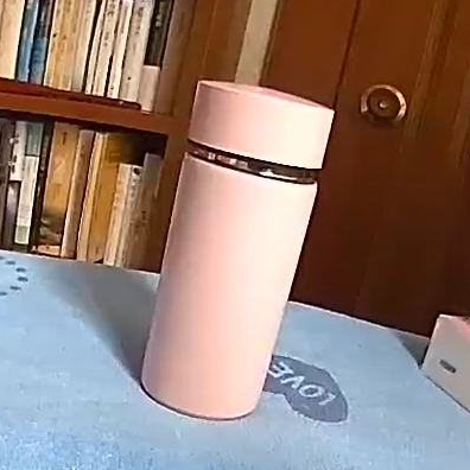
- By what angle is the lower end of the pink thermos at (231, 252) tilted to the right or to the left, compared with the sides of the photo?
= 11 degrees to the left.
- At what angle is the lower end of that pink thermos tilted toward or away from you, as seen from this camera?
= 16 degrees away from me.
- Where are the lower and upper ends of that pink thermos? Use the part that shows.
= (199, 418) and (261, 87)
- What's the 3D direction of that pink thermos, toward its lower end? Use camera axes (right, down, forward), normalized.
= (-0.18, 0.95, 0.24)
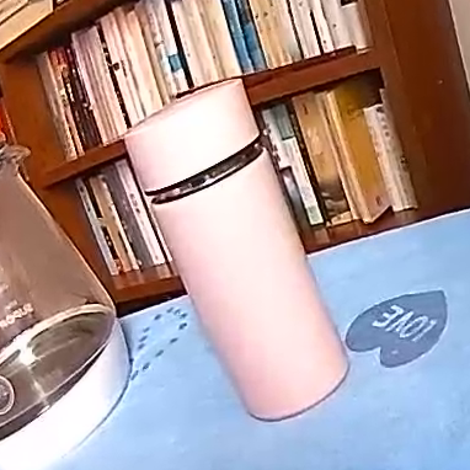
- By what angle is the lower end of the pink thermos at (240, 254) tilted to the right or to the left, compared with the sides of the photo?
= 21 degrees to the right.
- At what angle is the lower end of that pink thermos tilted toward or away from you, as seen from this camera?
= 17 degrees away from me.
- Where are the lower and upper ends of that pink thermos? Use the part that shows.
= (307, 410) and (186, 94)
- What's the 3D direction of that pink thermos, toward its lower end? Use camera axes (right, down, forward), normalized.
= (0.37, 0.89, 0.26)
